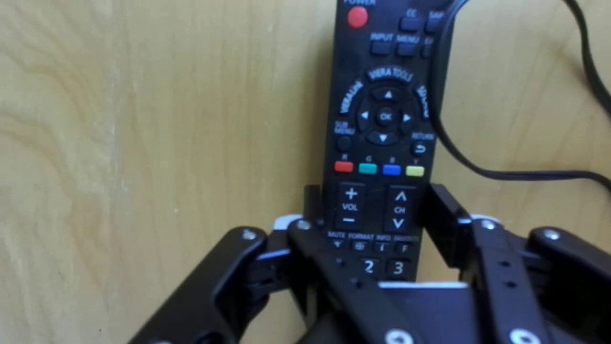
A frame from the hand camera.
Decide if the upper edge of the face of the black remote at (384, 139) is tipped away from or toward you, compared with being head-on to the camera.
Toward

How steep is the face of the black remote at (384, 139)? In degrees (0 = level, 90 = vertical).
2°

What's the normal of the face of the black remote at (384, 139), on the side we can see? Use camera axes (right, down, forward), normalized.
(-0.02, 0.23, -0.97)

